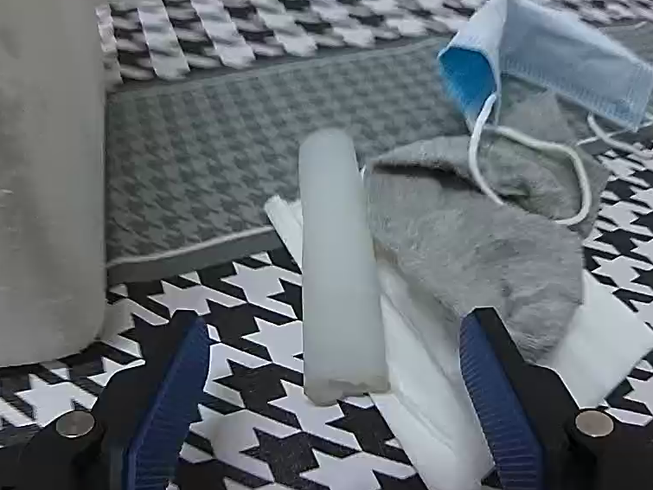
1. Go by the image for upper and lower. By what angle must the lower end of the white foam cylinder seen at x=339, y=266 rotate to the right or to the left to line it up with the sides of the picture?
turn it 5 deg to the left
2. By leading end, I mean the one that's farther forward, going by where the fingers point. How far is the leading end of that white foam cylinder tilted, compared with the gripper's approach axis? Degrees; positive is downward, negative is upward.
-28
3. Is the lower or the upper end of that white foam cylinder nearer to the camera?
the lower end
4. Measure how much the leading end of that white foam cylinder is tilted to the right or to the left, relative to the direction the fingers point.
4 deg to the left
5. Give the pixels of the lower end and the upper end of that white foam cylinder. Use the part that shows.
x=351, y=403 and x=327, y=129
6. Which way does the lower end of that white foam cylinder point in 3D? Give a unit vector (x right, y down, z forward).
x=0.05, y=0.77, z=-0.64
